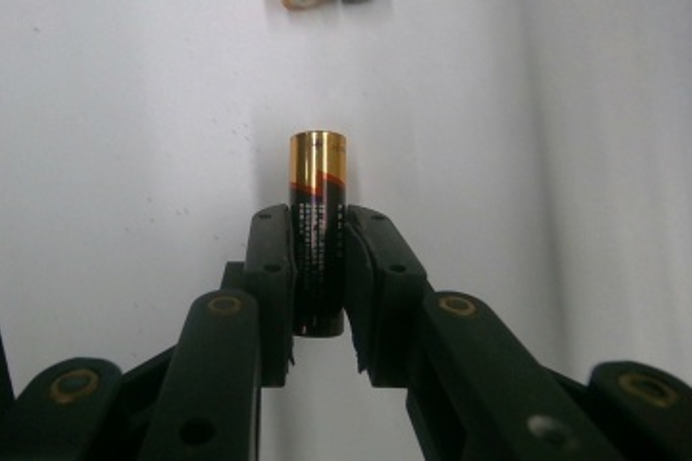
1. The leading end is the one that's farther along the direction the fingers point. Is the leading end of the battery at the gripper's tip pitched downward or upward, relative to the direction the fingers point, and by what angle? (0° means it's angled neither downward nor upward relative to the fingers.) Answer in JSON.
{"direction": "up", "degrees": 74}
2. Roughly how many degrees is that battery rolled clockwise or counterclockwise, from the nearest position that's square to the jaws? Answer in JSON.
{"direction": "none", "degrees": 0}
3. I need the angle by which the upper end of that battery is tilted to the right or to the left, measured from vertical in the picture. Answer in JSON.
{"direction": "right", "degrees": 1}
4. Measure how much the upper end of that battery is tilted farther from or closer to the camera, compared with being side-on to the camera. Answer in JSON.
{"direction": "closer", "degrees": 3}
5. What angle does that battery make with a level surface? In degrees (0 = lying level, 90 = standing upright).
2 degrees.
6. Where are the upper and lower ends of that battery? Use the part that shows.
(x=321, y=131) and (x=319, y=336)
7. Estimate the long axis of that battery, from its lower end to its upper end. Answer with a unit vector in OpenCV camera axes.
[0.01, -1.00, -0.03]
